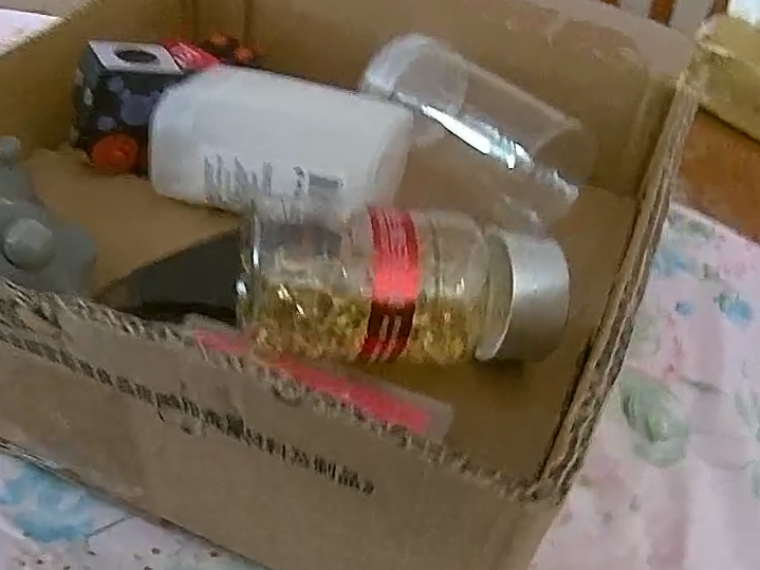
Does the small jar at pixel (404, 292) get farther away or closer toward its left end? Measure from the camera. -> Closer
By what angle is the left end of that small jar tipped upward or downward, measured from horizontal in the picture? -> 1 degree upward
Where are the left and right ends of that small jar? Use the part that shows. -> (238, 294) and (569, 297)
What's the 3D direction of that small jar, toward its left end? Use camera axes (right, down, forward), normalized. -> [-0.97, 0.00, -0.26]
